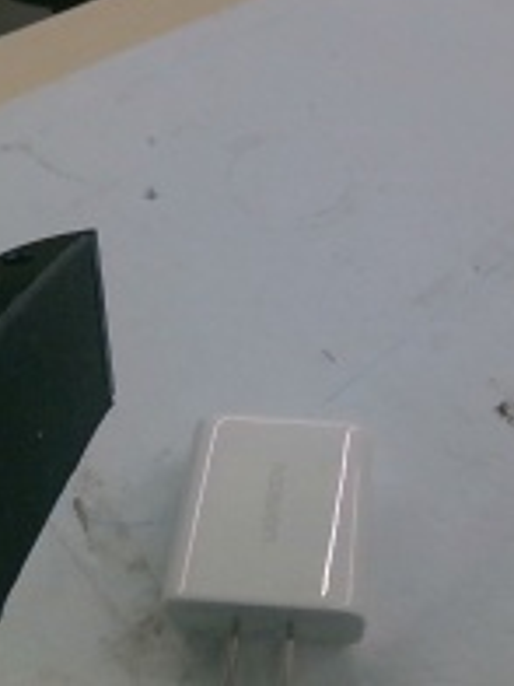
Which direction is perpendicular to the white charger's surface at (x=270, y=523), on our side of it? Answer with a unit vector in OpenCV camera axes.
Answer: [-0.05, -0.60, -0.80]
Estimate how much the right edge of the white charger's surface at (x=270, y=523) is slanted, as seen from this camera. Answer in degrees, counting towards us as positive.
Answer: 3
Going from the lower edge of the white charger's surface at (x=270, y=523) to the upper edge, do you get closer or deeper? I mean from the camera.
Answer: deeper
